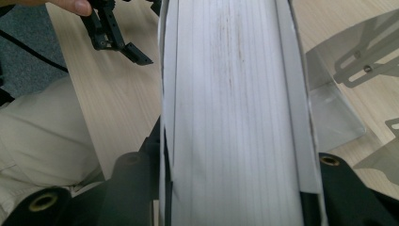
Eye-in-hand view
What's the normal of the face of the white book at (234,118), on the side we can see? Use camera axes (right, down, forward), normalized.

x=-0.05, y=-0.23, z=-0.97

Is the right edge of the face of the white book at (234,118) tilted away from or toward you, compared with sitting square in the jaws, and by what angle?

4 degrees toward

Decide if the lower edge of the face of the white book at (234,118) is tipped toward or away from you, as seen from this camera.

toward

